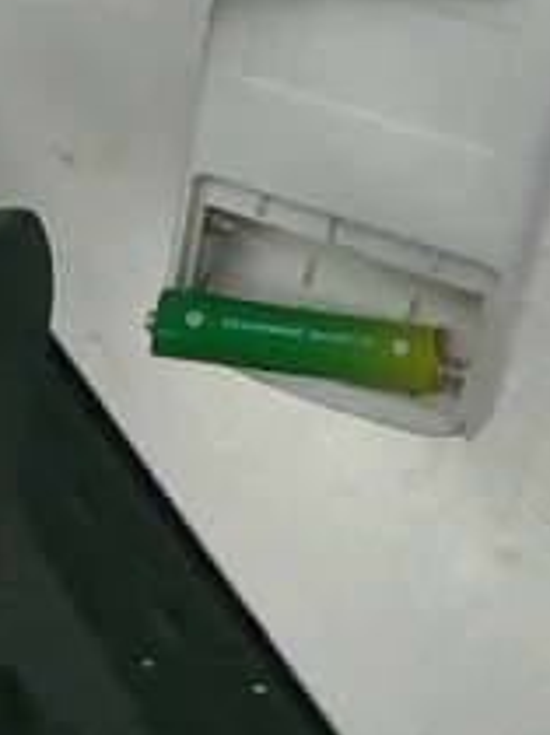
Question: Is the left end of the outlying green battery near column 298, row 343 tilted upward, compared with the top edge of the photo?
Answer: Yep.

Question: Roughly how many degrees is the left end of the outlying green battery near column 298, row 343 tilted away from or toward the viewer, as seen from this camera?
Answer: Away from the viewer by 8 deg.

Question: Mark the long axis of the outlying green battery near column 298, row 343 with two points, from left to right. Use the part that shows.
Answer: column 148, row 320 and column 445, row 365

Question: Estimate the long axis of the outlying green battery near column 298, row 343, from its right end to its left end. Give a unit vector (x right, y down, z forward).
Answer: [-0.98, -0.16, 0.15]

